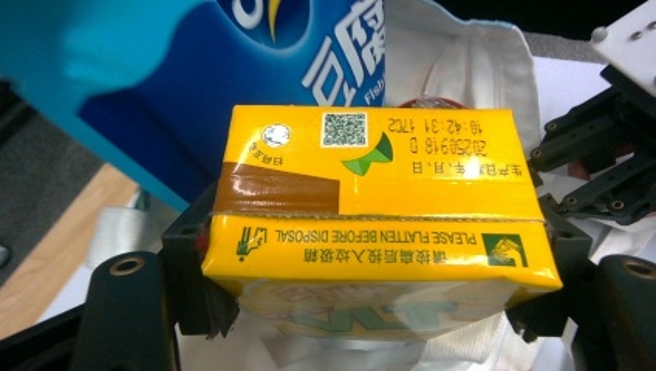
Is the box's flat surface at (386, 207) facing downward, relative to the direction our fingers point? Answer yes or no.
No
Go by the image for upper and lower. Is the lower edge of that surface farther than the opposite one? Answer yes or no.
No
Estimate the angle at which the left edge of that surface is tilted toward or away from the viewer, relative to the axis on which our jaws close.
1 degree away from the viewer
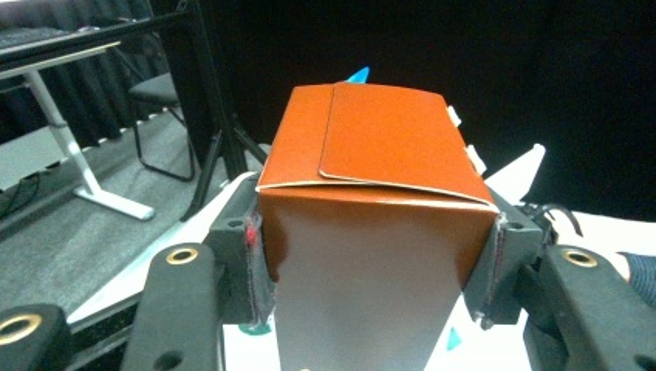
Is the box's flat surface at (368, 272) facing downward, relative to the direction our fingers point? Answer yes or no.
Yes
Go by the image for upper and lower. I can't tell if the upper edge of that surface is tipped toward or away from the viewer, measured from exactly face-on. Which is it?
Toward the viewer
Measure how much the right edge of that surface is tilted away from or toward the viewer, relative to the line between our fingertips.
3 degrees toward the viewer
